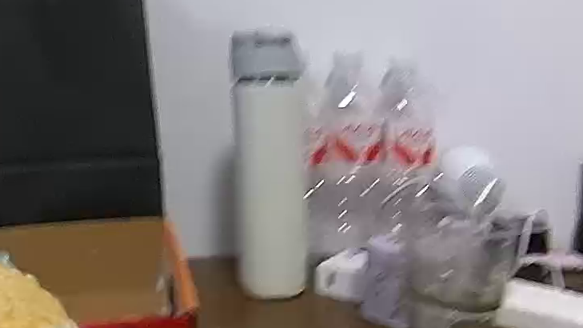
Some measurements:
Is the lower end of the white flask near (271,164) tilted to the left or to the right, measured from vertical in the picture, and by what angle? Right by 1 degree.
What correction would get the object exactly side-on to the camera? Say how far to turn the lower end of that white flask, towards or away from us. Turn it towards us by 7 degrees.
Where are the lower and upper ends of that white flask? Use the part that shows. (269,299) and (265,30)
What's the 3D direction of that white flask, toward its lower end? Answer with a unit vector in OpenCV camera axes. (-0.02, 0.99, 0.12)
